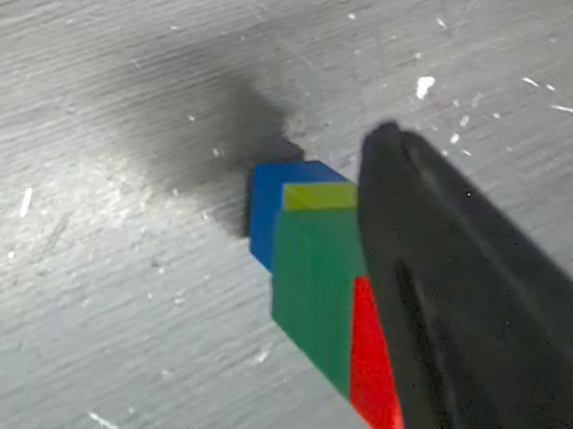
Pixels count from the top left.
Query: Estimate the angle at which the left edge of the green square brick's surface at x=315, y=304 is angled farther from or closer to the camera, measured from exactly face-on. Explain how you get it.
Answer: Normal (right, down, forward): x=-0.86, y=0.04, z=-0.50
Result: farther from the camera by 59 degrees
